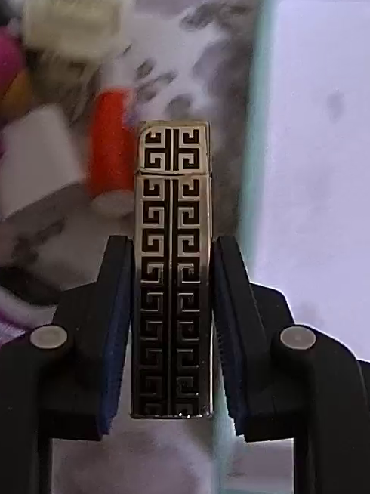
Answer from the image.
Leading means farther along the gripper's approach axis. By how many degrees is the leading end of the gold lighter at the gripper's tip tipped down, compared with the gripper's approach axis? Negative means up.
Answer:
-54
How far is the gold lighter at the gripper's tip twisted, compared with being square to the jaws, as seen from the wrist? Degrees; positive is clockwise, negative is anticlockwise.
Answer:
1
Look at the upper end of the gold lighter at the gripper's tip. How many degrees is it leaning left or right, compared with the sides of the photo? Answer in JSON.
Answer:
{"direction": "right", "degrees": 1}
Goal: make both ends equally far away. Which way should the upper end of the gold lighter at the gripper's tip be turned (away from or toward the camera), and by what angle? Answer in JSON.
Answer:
{"turn": "toward", "degrees": 4}
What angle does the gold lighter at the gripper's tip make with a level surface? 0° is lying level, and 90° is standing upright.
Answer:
4°.
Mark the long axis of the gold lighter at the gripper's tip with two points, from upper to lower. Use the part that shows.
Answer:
(173, 120) and (170, 419)
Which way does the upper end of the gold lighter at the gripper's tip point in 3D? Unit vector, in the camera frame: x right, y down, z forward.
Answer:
(0.00, -0.99, 0.11)
